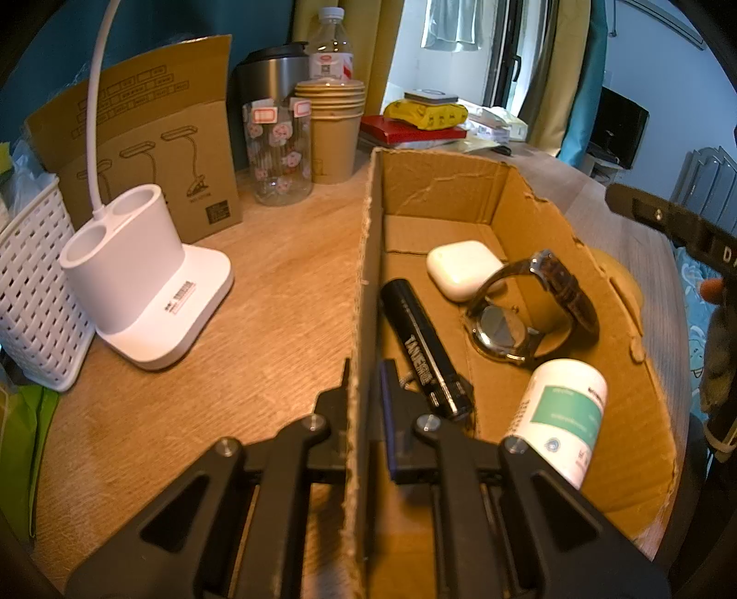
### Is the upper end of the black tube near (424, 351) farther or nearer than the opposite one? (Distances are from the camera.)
Farther

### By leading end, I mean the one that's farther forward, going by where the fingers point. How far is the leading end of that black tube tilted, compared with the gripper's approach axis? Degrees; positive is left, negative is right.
18

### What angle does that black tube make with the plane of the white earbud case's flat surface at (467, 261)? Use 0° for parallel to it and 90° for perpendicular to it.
5°

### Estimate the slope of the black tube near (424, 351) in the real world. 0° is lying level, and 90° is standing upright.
3°

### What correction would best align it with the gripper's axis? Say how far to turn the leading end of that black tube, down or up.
Turn it down by 30°

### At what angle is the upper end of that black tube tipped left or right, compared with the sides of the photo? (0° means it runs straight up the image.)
Left by 26°

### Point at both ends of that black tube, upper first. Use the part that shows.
(389, 281) and (457, 421)

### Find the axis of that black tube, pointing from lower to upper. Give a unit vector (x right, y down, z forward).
x=-0.28, y=-0.70, z=0.66

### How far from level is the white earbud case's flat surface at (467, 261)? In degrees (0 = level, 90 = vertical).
6°

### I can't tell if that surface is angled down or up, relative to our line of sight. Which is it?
Up

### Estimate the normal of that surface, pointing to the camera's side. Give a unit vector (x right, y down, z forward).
x=-0.01, y=-0.62, z=-0.78

